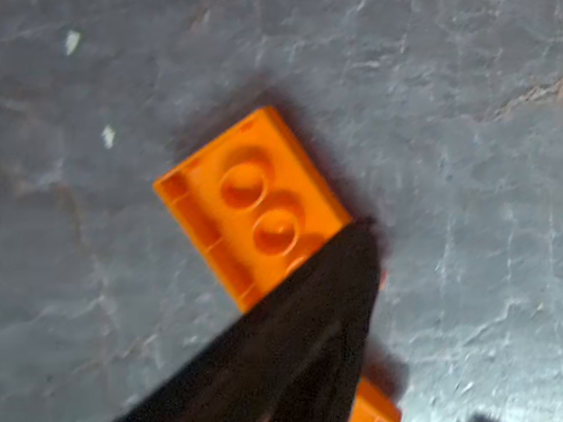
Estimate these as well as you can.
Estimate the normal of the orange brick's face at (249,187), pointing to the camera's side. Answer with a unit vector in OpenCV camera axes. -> (-0.30, 0.28, -0.91)
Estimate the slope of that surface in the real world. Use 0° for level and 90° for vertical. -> 4°
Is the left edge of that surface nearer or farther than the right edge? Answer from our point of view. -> Farther
